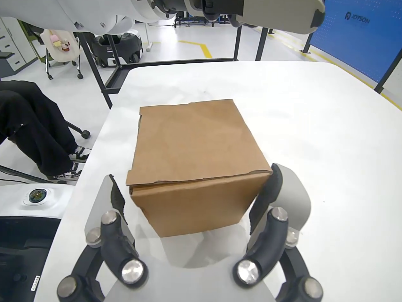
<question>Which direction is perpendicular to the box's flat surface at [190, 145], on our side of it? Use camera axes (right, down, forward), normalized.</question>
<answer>(0.00, -0.67, -0.74)</answer>
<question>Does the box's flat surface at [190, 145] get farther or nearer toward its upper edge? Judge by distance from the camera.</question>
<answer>farther</answer>
